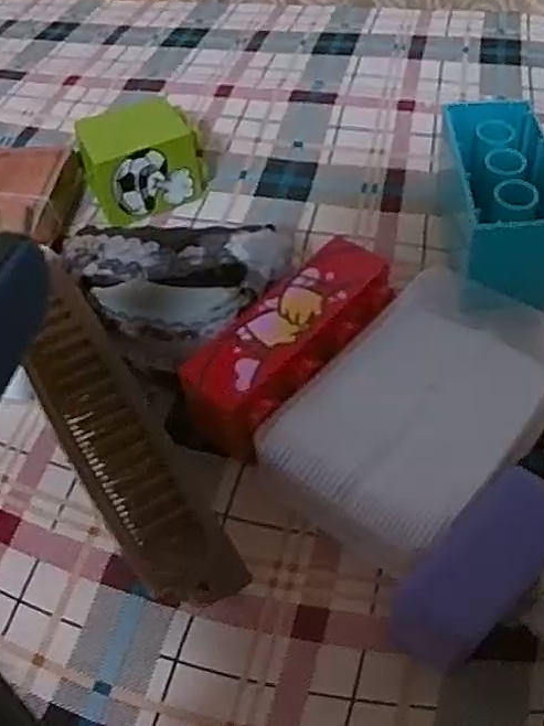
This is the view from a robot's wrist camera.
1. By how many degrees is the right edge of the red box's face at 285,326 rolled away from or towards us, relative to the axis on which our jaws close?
0°
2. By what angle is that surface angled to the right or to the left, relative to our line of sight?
to the left by 2°
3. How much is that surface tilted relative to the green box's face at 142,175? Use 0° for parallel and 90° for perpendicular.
85°
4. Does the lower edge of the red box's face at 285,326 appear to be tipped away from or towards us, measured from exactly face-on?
towards us
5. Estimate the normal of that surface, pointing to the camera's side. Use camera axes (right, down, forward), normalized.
x=-0.05, y=-0.55, z=-0.83
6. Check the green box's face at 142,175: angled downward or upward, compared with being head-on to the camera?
downward
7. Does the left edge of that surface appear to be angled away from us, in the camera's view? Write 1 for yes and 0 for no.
0
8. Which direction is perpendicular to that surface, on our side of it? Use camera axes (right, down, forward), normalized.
x=0.48, y=0.67, z=-0.57
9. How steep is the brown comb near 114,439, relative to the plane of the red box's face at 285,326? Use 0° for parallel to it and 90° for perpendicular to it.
12°
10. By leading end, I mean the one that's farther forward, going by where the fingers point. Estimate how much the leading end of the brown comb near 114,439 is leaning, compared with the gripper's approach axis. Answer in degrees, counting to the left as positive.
34
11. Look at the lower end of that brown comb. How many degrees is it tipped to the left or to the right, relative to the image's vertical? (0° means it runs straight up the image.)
to the right by 25°
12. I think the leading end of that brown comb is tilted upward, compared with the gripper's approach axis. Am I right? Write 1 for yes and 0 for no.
1
